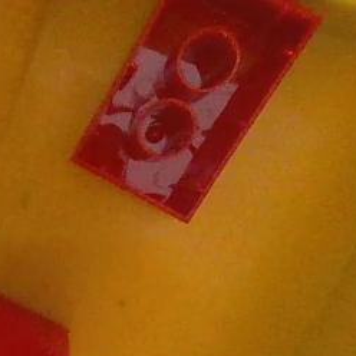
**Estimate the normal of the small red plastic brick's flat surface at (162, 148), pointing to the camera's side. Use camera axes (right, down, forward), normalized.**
(0.01, -0.09, -1.00)

